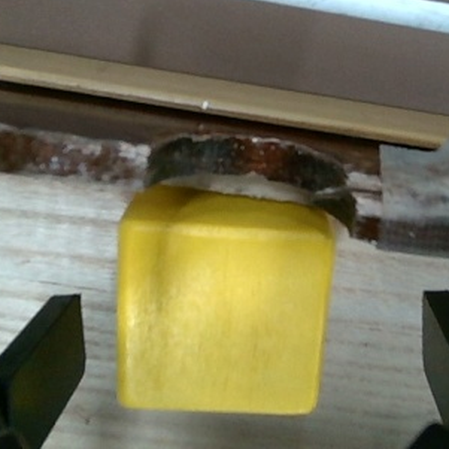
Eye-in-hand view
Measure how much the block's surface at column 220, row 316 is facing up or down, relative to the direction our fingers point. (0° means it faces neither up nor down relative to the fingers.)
7° down
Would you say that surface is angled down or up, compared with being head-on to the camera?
down
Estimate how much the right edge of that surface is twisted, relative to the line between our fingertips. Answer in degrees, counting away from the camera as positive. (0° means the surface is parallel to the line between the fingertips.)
2
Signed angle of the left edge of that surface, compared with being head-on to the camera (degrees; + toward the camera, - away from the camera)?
-4
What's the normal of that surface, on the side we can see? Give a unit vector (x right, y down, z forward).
[-0.06, 0.44, -0.90]
